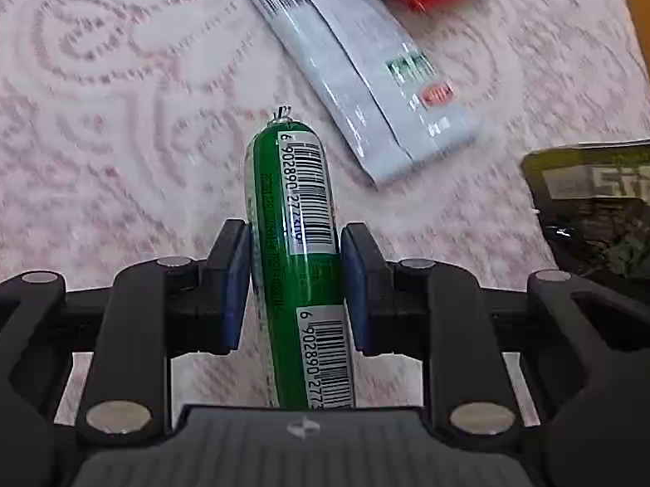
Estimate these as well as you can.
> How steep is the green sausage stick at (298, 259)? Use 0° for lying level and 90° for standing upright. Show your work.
Ends: lower (315, 410); upper (281, 106)
Axis, upper to lower (right, down, forward): x=0.12, y=0.96, z=-0.23
Up: x=0.31, y=-0.36, z=-0.88
Result: 6°
